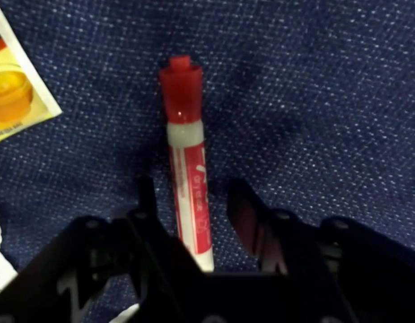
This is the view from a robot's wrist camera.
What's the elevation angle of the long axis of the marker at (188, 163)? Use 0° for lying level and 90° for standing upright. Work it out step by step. Ends: lower (199, 272); upper (177, 56)
Axis, upper to lower (right, down, forward): [0.07, 0.92, 0.37]
Up: [0.16, 0.46, -0.87]
Result: 6 degrees
